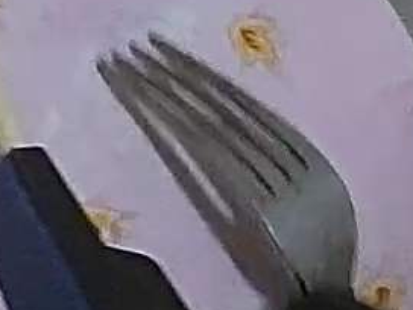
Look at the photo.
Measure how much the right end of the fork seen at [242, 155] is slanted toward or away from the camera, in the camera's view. 0 degrees
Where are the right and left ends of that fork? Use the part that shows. [365, 269] and [114, 42]
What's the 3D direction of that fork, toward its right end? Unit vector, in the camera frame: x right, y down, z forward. x=0.75, y=0.66, z=-0.03
